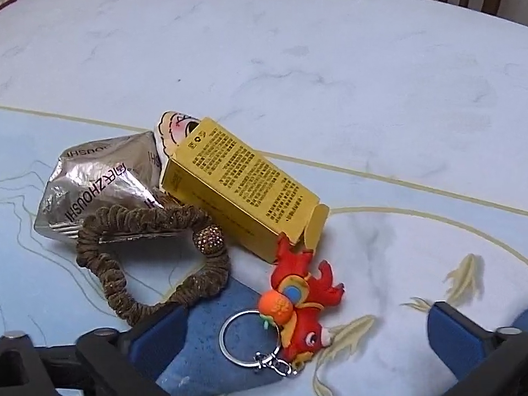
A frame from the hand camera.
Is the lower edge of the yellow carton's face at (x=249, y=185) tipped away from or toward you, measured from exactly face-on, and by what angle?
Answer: 28 degrees toward.
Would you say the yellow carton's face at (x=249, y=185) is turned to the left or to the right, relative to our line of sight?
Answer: Right.
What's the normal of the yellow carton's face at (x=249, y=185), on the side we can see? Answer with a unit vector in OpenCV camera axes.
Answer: (0.33, -0.42, -0.85)
